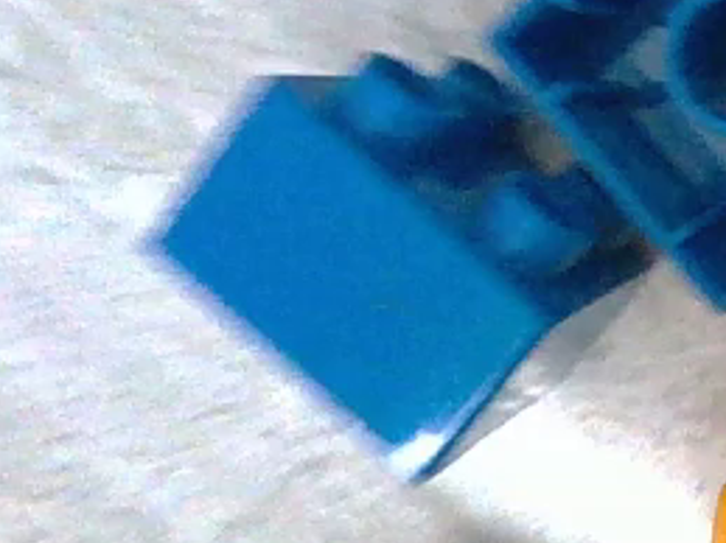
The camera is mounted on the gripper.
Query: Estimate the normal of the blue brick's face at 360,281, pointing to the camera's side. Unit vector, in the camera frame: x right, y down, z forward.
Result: (-0.50, 0.18, -0.84)
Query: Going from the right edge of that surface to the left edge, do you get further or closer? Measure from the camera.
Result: Further.
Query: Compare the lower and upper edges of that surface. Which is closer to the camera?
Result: Upper.
